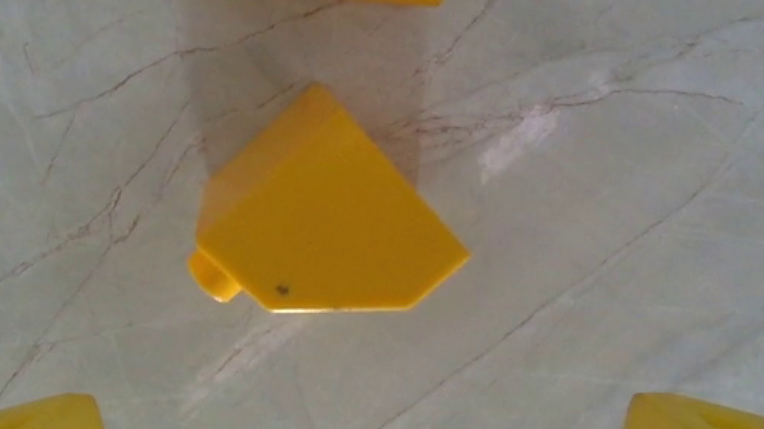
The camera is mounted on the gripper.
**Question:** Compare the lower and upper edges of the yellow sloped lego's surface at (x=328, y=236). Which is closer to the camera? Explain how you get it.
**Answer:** Normal (right, down, forward): x=0.22, y=0.31, z=-0.92
Result: Upper.

